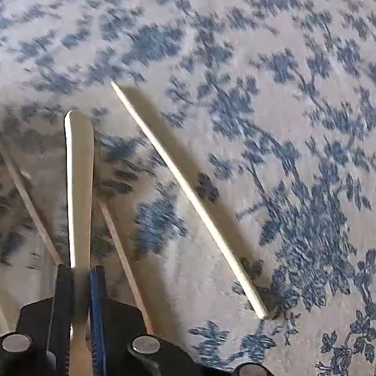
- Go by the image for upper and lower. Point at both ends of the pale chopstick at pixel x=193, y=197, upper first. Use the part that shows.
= x=110, y=81 and x=265, y=318
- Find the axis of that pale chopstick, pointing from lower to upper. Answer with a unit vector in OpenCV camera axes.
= [-0.51, -0.74, 0.44]
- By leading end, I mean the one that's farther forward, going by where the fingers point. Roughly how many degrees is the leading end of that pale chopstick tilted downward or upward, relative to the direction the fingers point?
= Up by 38°
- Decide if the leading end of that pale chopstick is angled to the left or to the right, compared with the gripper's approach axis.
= Left
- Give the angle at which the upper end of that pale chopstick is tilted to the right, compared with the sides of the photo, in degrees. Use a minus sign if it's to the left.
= -33
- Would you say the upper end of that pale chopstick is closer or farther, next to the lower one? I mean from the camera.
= Farther
